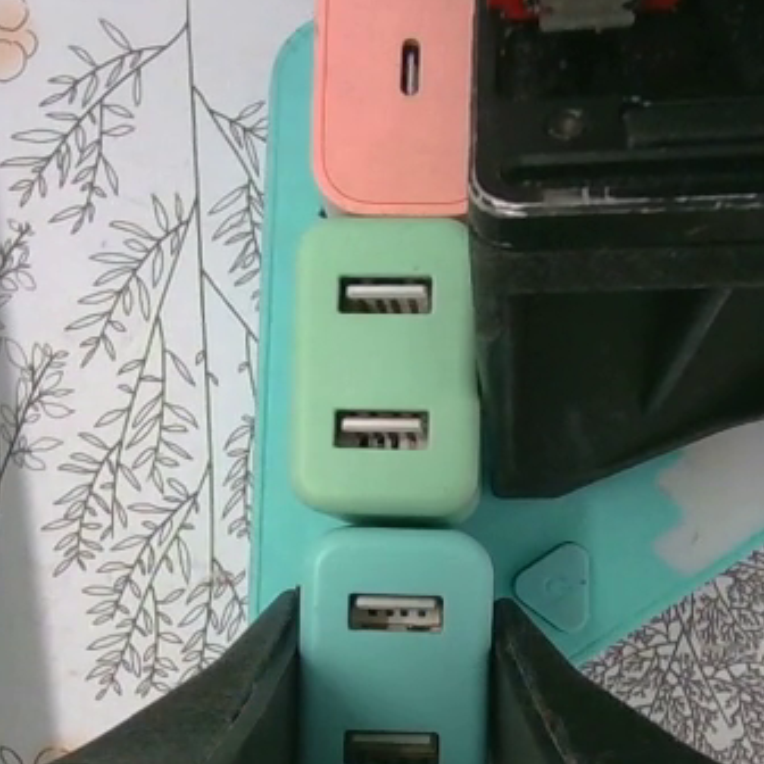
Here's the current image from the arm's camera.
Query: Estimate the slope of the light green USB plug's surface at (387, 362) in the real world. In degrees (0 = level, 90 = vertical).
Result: 12 deg
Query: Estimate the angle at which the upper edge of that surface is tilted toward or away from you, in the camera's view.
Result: 16 deg away
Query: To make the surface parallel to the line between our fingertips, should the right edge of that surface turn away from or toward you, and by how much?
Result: turn it 1 deg away from me
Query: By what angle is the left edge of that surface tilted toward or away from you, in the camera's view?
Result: 3 deg away
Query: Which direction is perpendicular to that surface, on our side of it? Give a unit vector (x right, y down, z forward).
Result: [-0.05, -0.26, -0.96]
